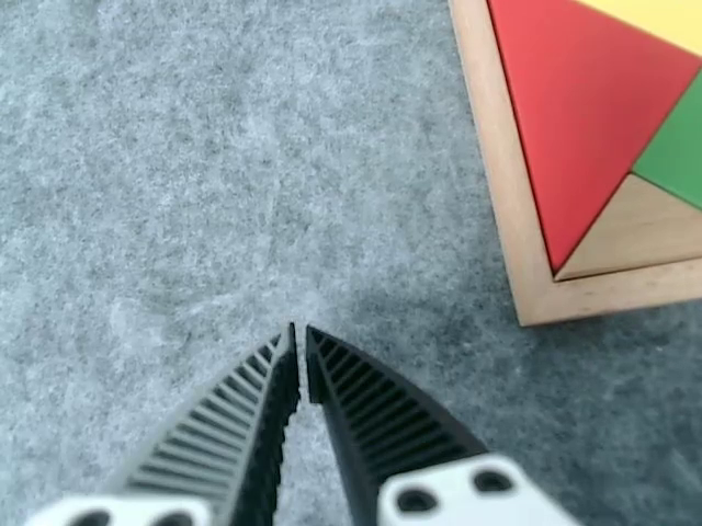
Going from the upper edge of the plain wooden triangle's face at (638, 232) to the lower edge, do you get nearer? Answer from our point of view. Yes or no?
Yes
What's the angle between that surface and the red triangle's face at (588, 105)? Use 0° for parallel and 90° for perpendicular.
3°
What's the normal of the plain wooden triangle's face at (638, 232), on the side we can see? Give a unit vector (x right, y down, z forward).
x=-0.26, y=-0.14, z=-0.96
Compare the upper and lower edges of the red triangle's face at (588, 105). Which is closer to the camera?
The lower edge
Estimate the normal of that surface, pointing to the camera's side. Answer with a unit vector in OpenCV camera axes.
x=-0.30, y=-0.17, z=-0.94
